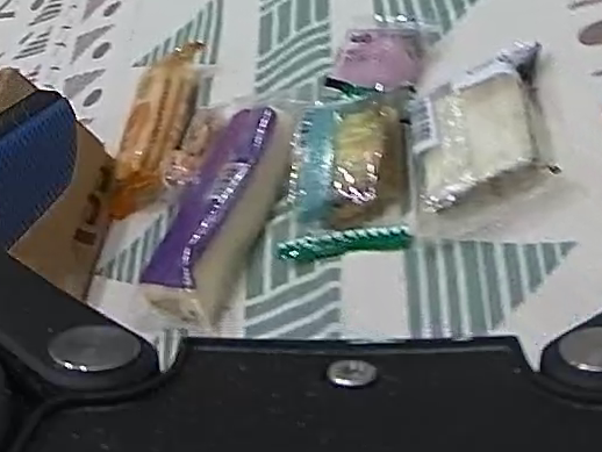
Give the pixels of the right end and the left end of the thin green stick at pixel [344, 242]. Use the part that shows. [412, 233] and [276, 249]
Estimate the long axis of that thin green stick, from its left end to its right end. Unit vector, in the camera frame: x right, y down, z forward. (0.86, -0.11, -0.49)
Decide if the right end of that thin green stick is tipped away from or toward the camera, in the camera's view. Toward.
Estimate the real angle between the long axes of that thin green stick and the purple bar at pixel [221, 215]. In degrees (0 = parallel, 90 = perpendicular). 74 deg.
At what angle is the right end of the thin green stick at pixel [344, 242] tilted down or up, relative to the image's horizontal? 7 deg up.
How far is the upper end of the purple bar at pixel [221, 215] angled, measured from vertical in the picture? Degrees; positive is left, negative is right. -26
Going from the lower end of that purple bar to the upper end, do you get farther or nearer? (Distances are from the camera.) Farther.
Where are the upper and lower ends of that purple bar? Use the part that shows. [274, 105] and [169, 324]
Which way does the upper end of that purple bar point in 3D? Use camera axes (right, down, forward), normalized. (0.37, -0.88, 0.28)
